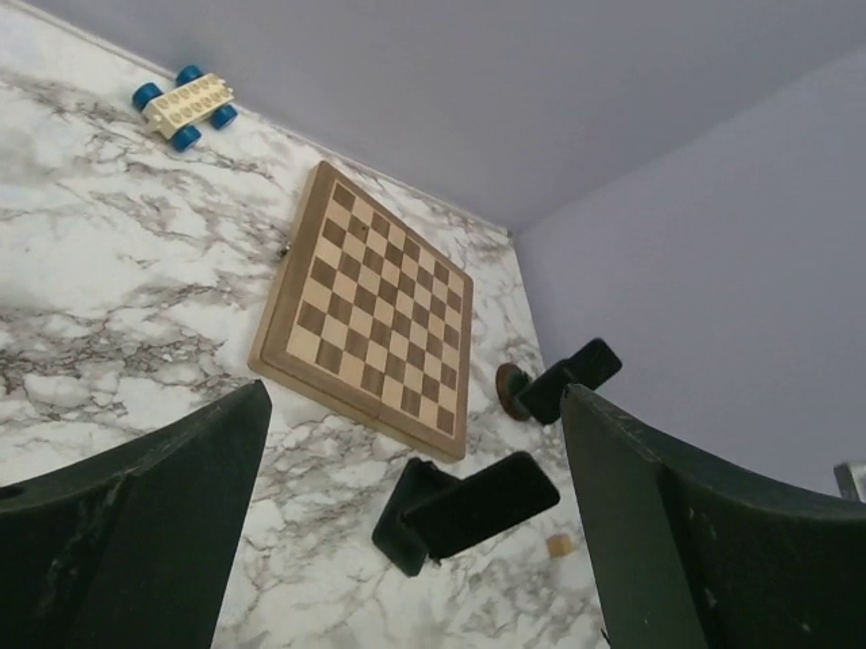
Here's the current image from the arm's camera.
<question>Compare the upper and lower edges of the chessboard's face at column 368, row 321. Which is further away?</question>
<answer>upper</answer>
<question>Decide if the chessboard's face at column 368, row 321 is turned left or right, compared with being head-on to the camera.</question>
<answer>right</answer>
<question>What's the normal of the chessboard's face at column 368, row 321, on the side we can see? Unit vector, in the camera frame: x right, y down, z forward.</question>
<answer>x=0.72, y=-0.35, z=-0.59</answer>
